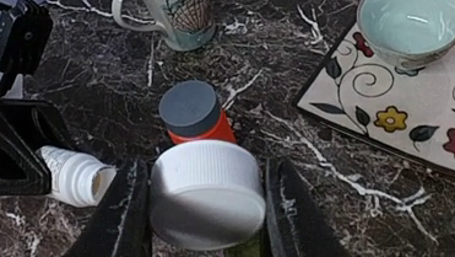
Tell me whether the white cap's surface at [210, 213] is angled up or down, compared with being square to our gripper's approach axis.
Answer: up
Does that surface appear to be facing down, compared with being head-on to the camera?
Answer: yes
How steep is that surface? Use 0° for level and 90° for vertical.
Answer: 73°
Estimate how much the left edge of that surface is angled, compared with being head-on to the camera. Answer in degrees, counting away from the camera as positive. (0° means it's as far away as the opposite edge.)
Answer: -4
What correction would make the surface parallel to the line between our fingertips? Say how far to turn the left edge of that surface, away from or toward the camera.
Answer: turn it 3° away from the camera
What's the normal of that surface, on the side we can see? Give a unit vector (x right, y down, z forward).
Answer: x=0.09, y=0.58, z=-0.81
